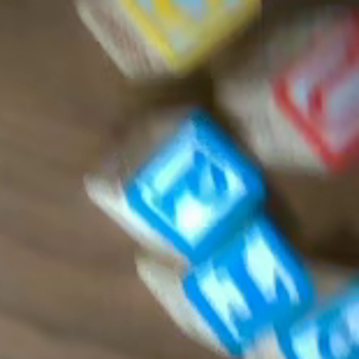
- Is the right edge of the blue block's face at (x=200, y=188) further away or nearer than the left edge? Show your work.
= Normal (right, down, forward): [0.44, 0.10, -0.89]
Result: further away
